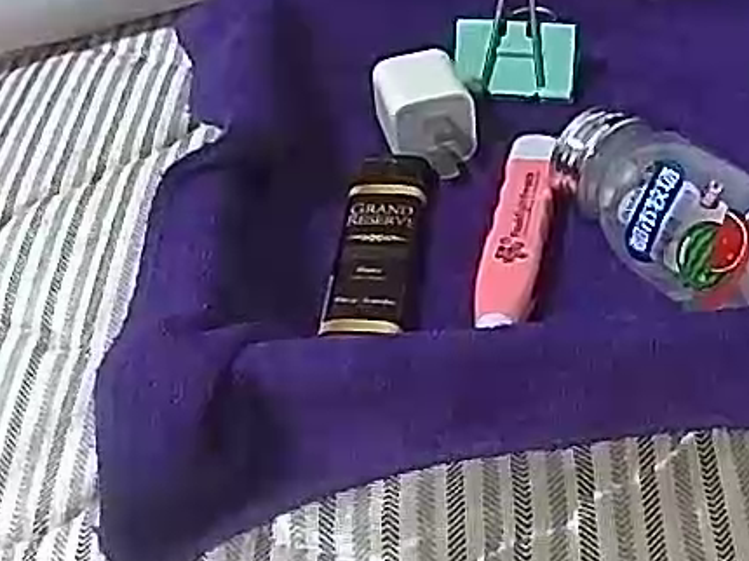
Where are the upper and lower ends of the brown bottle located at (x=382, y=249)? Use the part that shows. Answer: (x=403, y=153) and (x=362, y=346)
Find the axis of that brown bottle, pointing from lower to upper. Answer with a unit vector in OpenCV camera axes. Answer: [0.15, -0.70, 0.70]
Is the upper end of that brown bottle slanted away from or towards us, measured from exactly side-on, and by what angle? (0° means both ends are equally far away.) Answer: 47° away
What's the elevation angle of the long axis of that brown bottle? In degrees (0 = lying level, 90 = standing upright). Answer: 0°
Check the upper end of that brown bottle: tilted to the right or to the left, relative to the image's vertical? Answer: right
